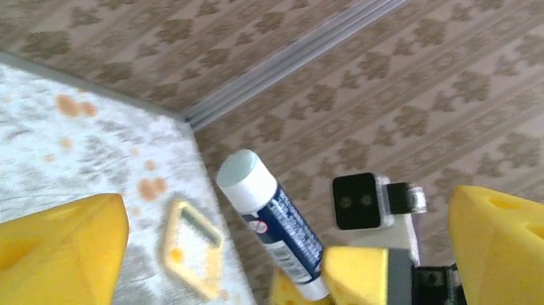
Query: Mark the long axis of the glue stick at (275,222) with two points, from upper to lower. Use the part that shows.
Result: (230,156) and (325,296)
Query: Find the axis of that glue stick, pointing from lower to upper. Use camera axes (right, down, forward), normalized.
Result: (-0.48, -0.75, -0.46)
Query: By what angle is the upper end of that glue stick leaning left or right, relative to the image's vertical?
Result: left by 34 degrees
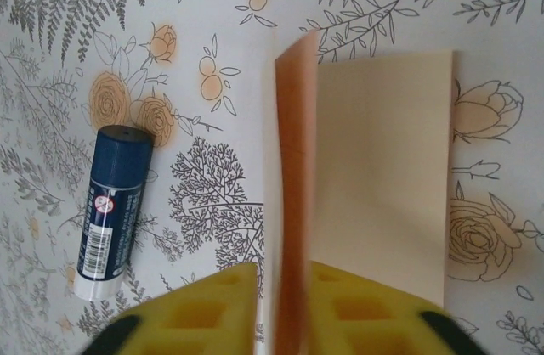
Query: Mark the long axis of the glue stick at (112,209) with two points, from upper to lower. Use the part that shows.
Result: (129,127) and (93,300)
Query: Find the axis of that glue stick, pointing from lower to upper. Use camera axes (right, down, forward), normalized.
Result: (0.31, -0.89, -0.32)
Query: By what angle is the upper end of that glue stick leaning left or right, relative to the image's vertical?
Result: right by 12 degrees
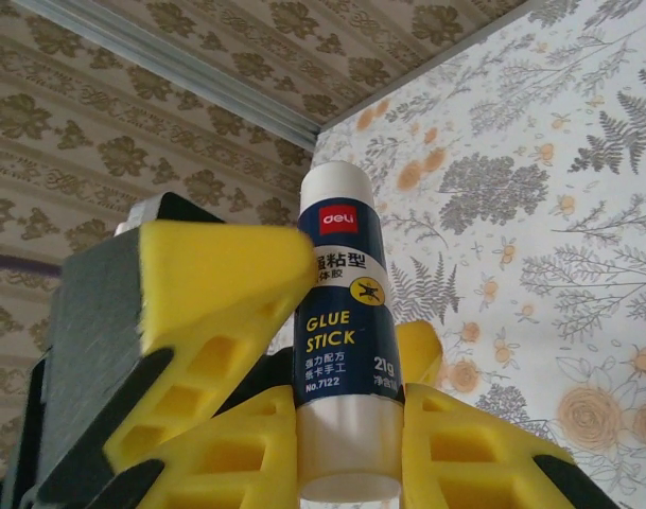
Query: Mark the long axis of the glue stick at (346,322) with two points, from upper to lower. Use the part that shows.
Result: (340,162) and (352,502)
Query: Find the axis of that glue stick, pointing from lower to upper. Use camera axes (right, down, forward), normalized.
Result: (0.01, -0.77, 0.64)
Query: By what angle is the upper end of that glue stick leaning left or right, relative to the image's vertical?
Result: left by 2 degrees
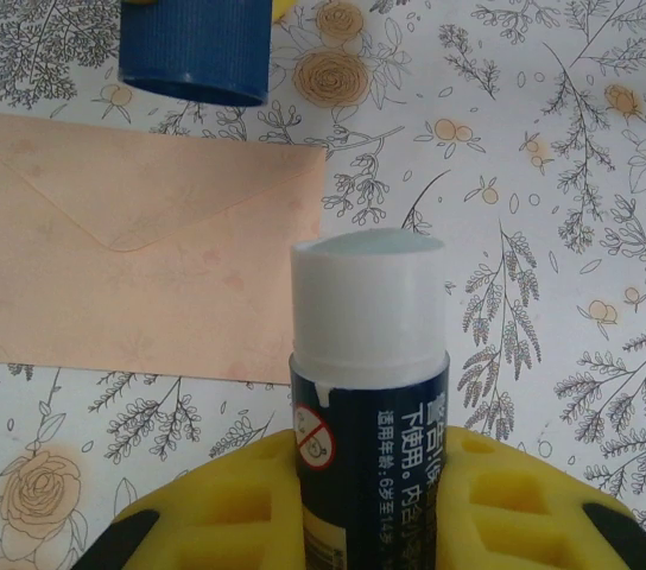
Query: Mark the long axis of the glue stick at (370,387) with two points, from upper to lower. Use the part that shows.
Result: (377,229) and (363,569)
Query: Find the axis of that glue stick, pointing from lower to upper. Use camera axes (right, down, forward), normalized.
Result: (0.03, -0.99, -0.15)
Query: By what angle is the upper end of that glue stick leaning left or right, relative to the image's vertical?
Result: right by 2 degrees
